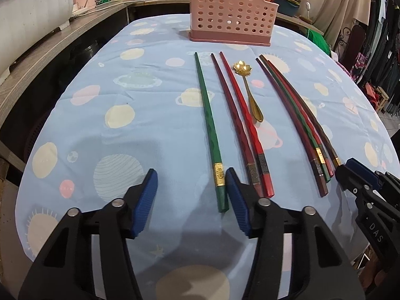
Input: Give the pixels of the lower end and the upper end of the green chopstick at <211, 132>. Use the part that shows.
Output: <224, 212> and <195, 52>
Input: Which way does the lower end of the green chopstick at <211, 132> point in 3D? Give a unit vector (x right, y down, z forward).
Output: (0.10, 0.86, -0.50)
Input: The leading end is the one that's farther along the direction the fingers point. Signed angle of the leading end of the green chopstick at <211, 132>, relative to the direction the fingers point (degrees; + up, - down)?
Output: 37
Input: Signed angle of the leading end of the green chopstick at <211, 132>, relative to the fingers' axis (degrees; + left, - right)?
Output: 5
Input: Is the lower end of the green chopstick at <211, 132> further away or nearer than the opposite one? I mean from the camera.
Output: Nearer.
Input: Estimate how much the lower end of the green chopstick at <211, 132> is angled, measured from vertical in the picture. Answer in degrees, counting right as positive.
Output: 10
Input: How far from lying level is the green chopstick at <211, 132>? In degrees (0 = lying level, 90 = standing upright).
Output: 1 degree.
